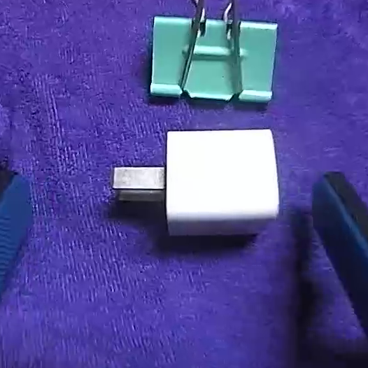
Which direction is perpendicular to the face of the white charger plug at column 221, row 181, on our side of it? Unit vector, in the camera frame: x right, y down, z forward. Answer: (0.00, -0.28, -0.96)
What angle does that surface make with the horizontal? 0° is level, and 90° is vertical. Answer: 2°
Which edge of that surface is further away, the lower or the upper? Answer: upper
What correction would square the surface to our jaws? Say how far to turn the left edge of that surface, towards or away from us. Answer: turn it towards us by 3°
